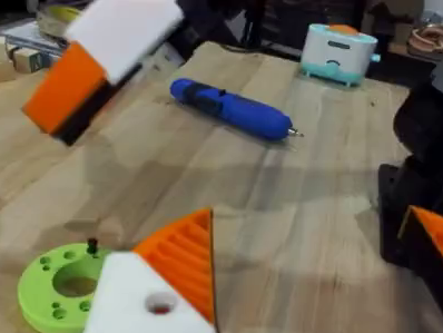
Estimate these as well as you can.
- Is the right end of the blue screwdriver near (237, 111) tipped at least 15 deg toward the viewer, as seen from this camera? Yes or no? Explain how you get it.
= Ends: right (303, 135); left (171, 86)
Axis, left to right (right, down, forward): x=0.84, y=0.37, z=-0.39
Result: Yes.
